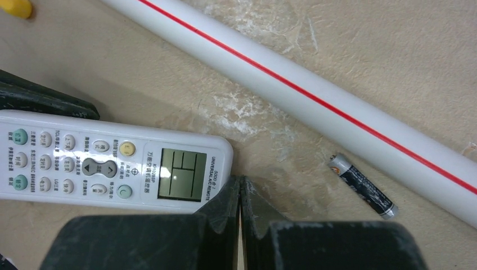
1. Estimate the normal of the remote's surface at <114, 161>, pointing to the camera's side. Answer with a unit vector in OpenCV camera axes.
x=0.10, y=0.14, z=-0.98
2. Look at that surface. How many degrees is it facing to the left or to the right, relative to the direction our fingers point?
8 degrees right.
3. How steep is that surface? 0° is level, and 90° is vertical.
24 degrees.
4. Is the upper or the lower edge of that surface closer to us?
Upper.
